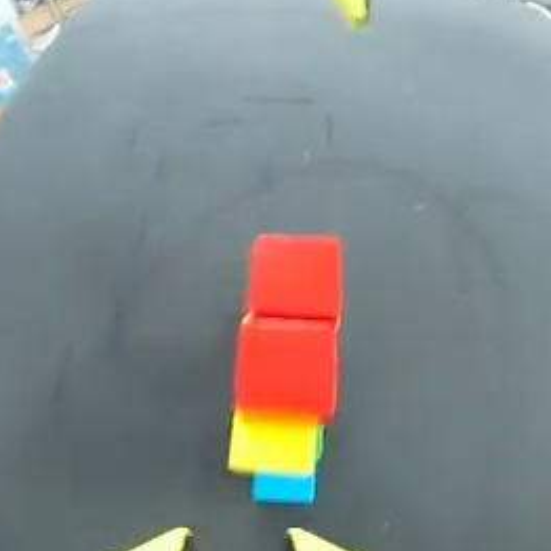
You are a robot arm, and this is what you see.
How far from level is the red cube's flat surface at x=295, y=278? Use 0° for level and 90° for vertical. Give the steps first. Normal (right, down, forward): (-0.02, -0.46, -0.89)
Up: (-0.02, -0.48, -0.88)
Result: 2°
